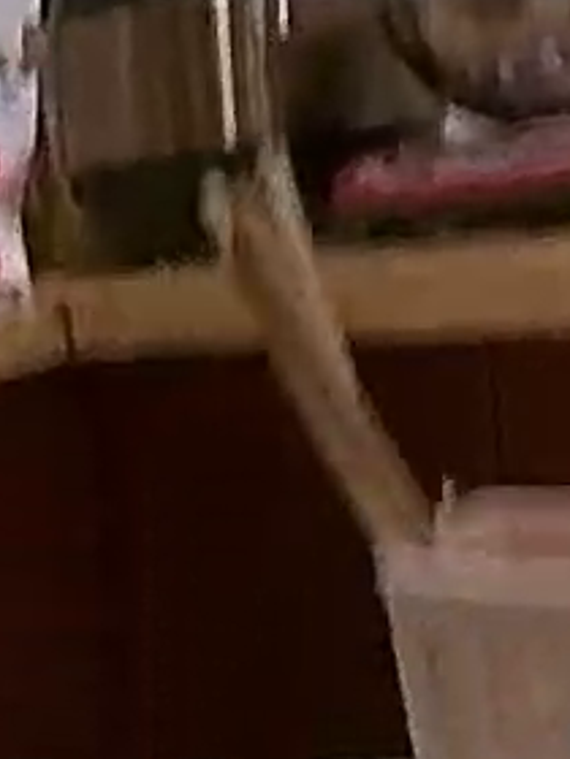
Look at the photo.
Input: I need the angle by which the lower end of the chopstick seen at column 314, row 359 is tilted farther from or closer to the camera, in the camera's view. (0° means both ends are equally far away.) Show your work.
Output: Ends: lower column 406, row 552; upper column 230, row 164
Axis, upper to lower (right, down, forward): (0.44, 0.89, 0.09)
Result: 5° farther
